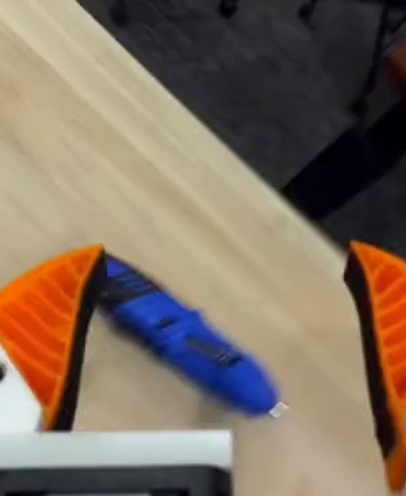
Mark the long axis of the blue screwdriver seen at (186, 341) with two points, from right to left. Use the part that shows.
(280, 415) and (94, 270)
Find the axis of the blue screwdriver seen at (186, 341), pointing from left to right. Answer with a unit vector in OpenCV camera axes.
x=0.78, y=0.62, z=0.04
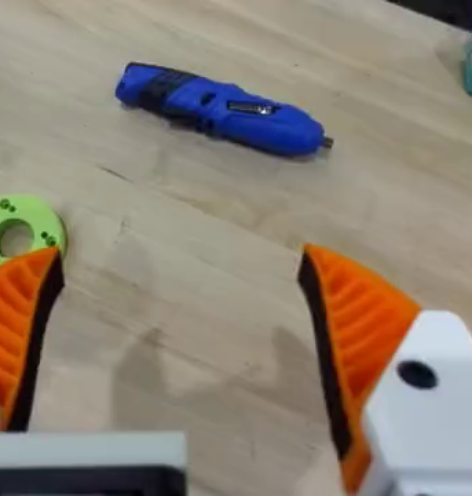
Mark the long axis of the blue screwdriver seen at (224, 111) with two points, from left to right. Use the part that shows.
(119, 77) and (331, 146)
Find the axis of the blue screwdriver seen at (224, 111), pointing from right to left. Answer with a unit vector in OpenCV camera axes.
x=-0.94, y=-0.34, z=-0.01
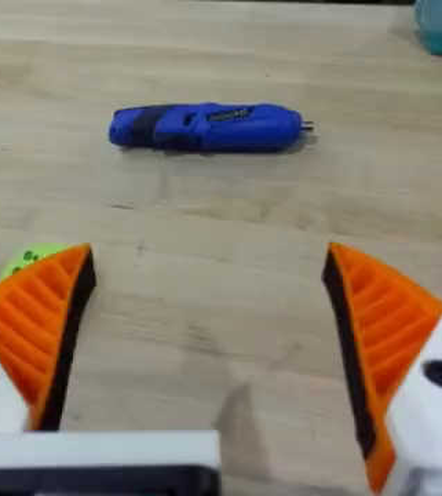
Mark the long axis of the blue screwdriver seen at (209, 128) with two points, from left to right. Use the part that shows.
(109, 126) and (311, 129)
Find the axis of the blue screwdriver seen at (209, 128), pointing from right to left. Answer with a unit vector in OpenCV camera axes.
x=-0.99, y=-0.05, z=0.11
